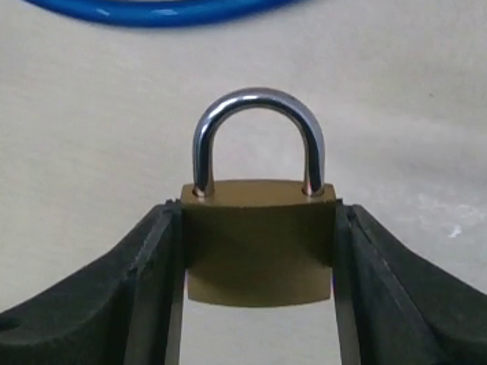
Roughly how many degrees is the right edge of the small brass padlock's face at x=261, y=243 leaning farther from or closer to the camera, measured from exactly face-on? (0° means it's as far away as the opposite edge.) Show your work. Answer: Normal (right, down, forward): (-0.04, 0.51, -0.86)
Result: 1 degree closer to the camera.
